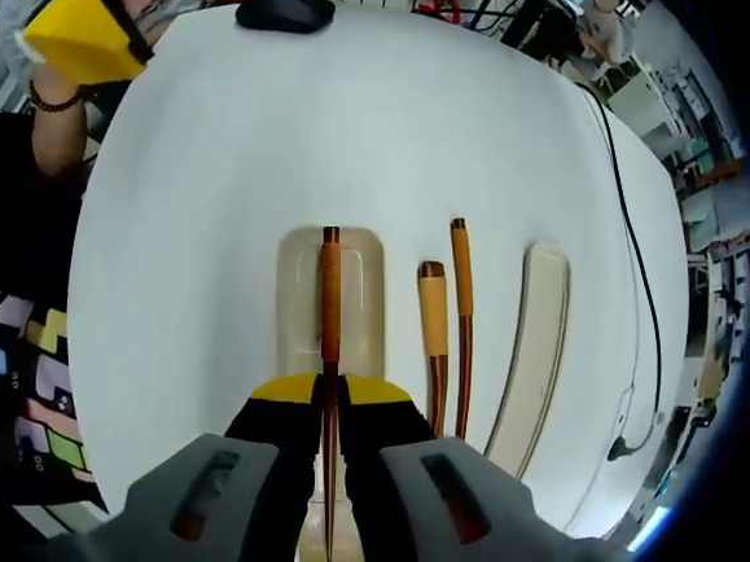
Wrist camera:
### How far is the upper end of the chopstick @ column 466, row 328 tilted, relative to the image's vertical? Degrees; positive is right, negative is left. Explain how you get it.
Ends: upper column 457, row 218; lower column 460, row 438
Result: -1

